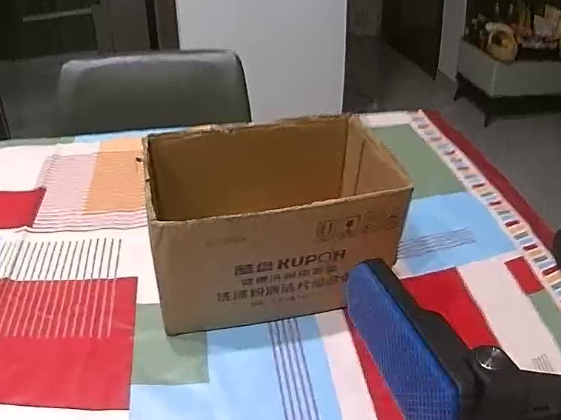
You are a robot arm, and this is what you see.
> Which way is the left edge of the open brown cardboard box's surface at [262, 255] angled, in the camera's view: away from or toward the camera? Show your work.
Normal (right, down, forward): x=0.25, y=0.63, z=-0.74
Result: Toward the camera.
